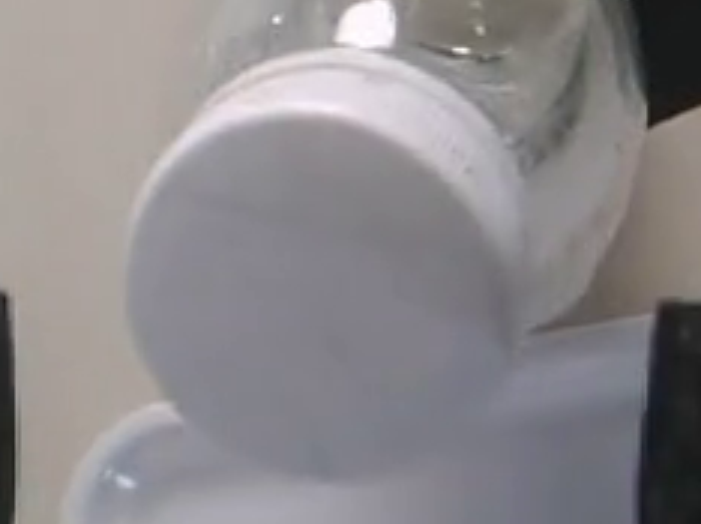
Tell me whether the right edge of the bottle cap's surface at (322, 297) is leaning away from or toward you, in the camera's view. Toward.
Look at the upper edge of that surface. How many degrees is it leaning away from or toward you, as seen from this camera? 26° toward.
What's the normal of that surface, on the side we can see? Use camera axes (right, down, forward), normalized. [-0.15, 0.40, -0.90]
